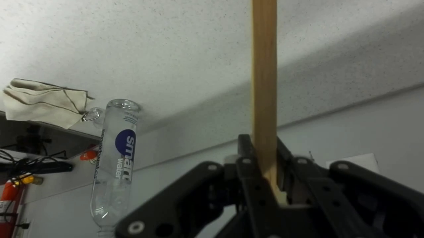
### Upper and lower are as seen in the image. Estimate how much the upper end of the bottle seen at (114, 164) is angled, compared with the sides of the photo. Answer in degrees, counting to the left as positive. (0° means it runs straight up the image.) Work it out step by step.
Ends: upper (124, 99); lower (103, 237)
Result: -9

